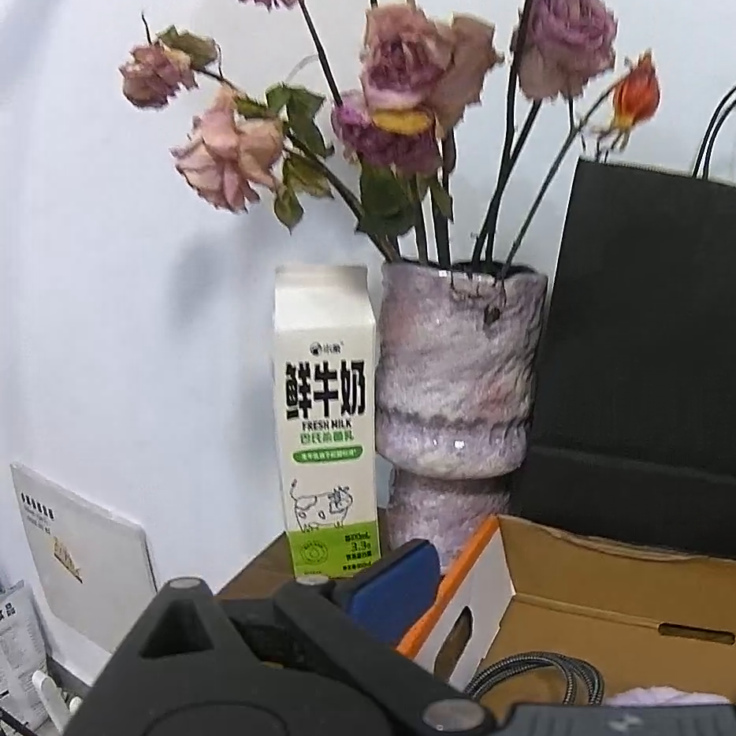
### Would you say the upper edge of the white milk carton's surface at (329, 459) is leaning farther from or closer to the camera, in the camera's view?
closer to the camera

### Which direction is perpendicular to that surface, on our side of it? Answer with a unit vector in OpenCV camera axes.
[0.18, 0.24, -0.95]

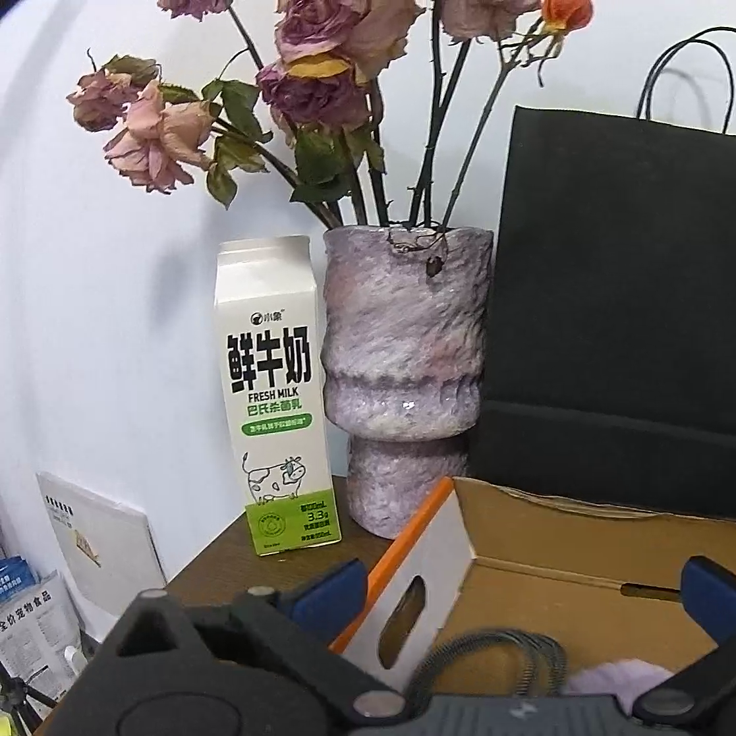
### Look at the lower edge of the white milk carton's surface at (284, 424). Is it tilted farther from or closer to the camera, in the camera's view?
farther from the camera

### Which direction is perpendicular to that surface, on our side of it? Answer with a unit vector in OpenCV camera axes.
[0.21, 0.23, -0.95]

